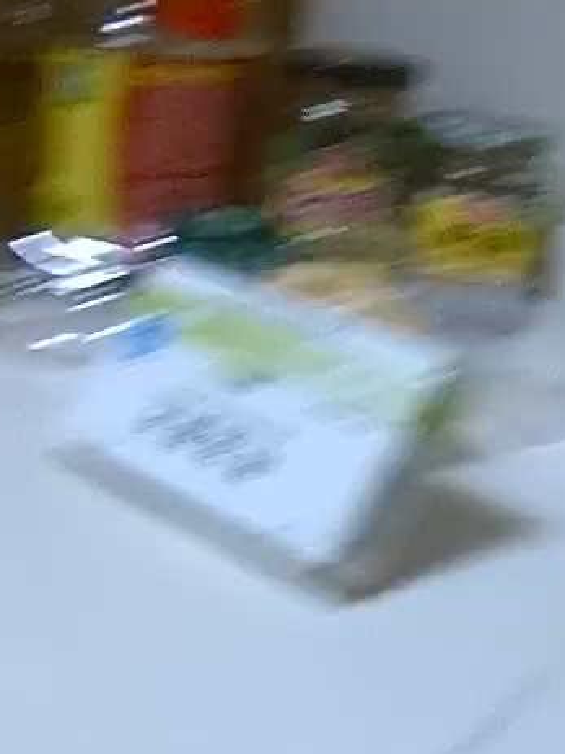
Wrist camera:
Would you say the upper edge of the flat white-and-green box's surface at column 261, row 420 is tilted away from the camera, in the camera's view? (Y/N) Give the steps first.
Normal (right, down, forward): (-0.49, -0.40, -0.77)
Result: Y
